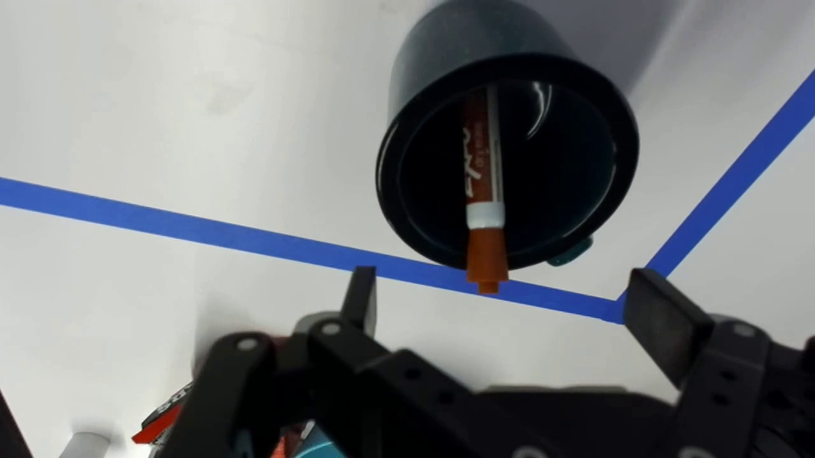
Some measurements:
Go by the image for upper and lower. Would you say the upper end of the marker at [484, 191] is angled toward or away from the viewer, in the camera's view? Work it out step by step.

Ends: upper [479, 86]; lower [489, 293]
Axis, lower to upper (right, down, forward): (-0.03, -0.99, 0.10)
Result: away from the viewer

